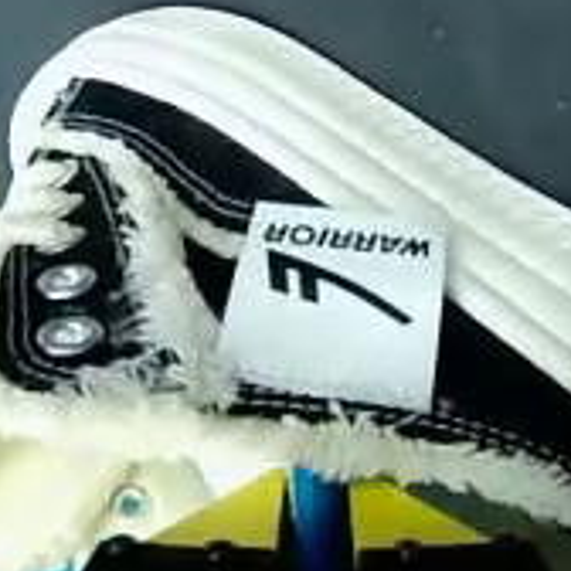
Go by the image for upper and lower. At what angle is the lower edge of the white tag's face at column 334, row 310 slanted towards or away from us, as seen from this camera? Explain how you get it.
Normal (right, down, forward): [-0.12, -0.59, -0.80]
Result: 34 deg towards.
